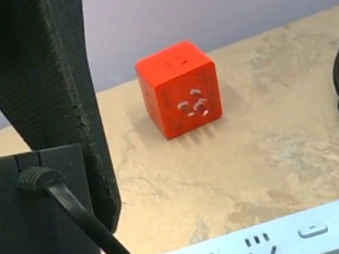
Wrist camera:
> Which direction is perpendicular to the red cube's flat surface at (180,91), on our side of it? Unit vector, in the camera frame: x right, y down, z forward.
[0.33, 0.44, -0.84]
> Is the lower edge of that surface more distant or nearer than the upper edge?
more distant
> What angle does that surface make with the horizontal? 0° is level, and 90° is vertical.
89°
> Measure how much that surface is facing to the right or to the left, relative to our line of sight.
to the right by 22°
